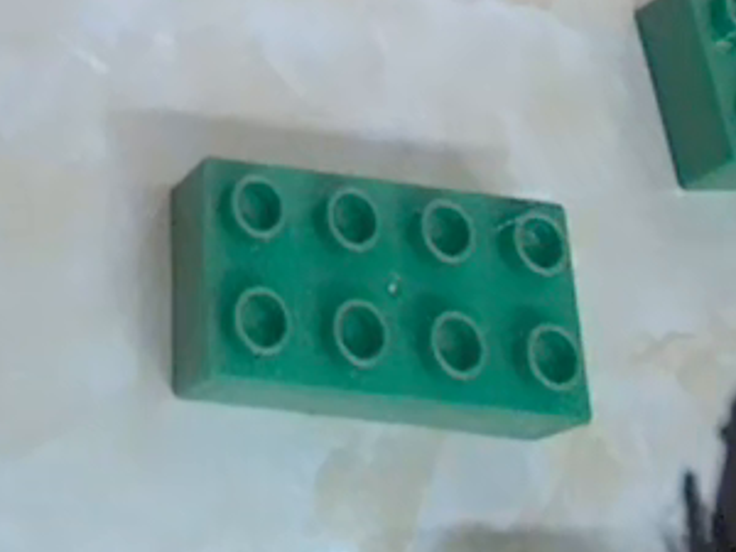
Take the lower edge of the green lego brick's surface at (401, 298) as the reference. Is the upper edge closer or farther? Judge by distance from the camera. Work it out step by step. Normal (right, down, forward): x=0.35, y=-0.23, z=-0.91
Result: farther
